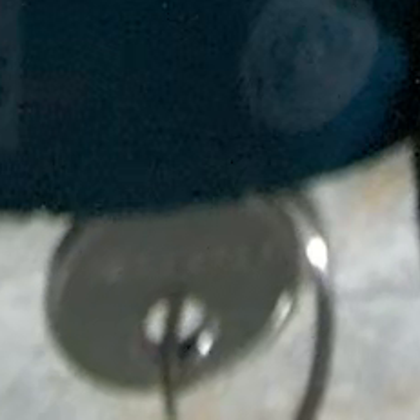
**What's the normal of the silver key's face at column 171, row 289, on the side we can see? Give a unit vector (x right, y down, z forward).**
[0.09, 0.75, -0.66]

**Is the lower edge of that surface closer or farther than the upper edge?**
farther

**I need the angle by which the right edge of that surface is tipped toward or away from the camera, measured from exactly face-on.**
away by 6°

